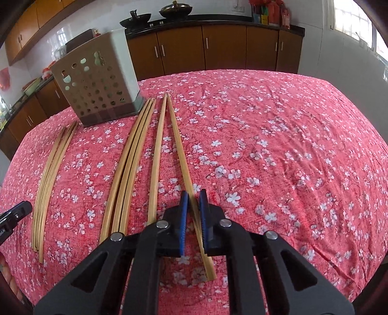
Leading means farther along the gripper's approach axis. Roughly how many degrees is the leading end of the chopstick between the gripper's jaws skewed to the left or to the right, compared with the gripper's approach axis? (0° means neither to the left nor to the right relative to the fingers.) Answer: Left by 15 degrees
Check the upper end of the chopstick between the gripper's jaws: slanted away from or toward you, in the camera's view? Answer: Away
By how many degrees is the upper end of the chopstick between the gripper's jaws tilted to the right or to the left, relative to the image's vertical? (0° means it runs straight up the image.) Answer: Left by 13 degrees
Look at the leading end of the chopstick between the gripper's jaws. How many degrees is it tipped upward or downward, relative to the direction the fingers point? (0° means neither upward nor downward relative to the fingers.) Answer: Up by 37 degrees
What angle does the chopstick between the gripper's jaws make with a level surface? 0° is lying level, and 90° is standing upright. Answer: 1 degree
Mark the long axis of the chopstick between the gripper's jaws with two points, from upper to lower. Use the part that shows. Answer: [169, 94] and [212, 280]
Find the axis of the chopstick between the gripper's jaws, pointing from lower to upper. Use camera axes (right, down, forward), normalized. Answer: (-0.22, -0.77, 0.60)
